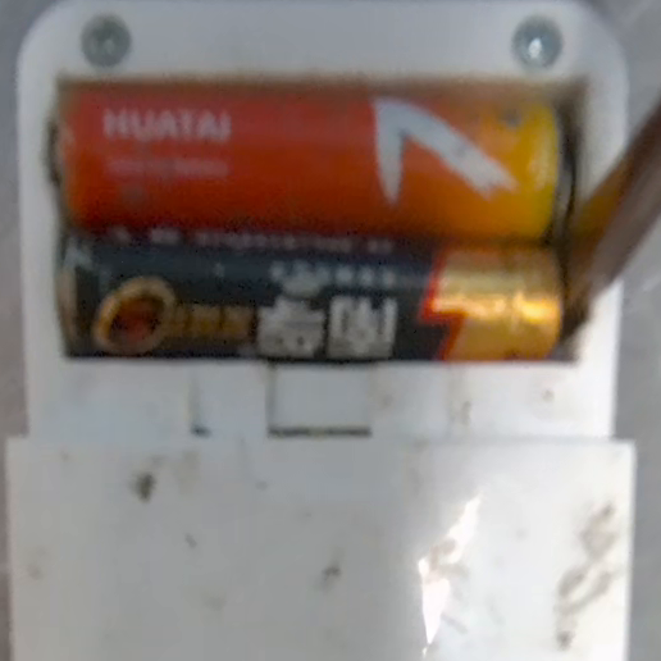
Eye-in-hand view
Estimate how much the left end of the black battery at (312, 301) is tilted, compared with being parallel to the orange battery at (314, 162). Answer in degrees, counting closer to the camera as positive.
-1
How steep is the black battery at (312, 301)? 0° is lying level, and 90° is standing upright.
25°.
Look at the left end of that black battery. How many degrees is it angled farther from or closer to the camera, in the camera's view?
2° farther.
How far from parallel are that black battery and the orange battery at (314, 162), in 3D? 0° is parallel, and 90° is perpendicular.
1°.
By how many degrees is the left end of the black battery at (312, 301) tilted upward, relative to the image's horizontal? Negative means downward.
1
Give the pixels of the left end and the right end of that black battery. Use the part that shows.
(59, 297) and (563, 306)
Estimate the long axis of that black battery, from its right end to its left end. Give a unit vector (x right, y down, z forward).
(-1.00, -0.02, 0.01)
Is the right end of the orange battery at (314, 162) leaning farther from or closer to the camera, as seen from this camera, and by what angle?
1° closer.
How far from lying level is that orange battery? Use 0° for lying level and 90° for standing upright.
26°.
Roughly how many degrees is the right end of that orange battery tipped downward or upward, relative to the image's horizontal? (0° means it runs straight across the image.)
2° down.
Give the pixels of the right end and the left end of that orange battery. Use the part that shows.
(571, 170) and (54, 155)
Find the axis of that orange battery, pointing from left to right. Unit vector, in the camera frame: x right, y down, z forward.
(1.00, 0.03, 0.00)
